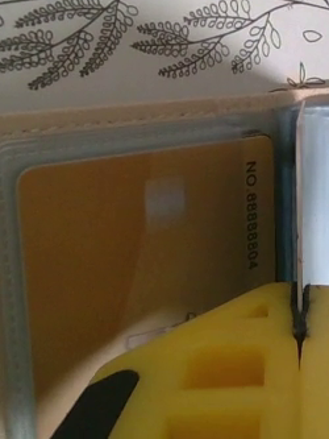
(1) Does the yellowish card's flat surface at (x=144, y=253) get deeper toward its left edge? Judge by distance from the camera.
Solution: No.
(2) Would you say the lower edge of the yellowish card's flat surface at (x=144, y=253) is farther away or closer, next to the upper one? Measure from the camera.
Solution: Farther away.
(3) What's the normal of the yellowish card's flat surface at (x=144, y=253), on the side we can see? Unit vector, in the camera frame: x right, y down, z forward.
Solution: (0.43, 0.25, -0.87)
